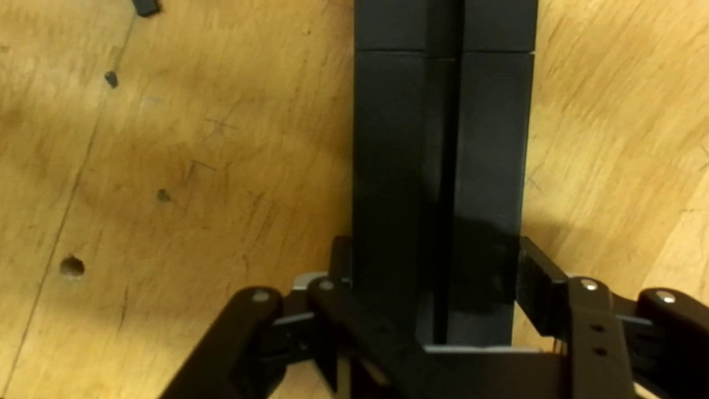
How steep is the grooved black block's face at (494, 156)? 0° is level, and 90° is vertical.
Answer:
3°
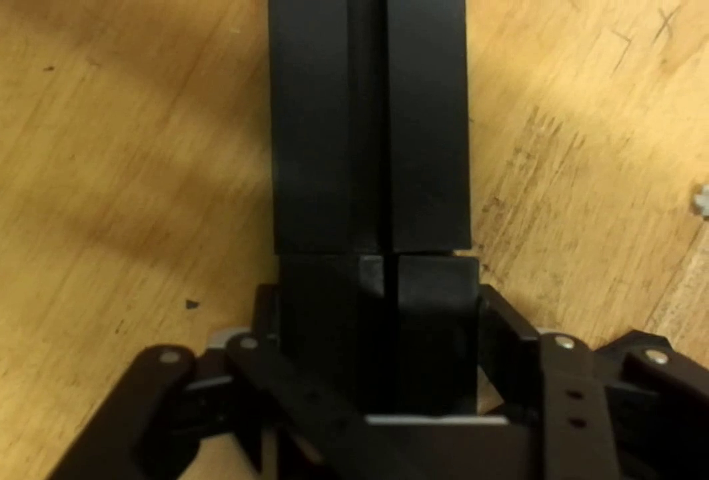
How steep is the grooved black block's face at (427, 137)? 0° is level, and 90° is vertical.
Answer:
3°
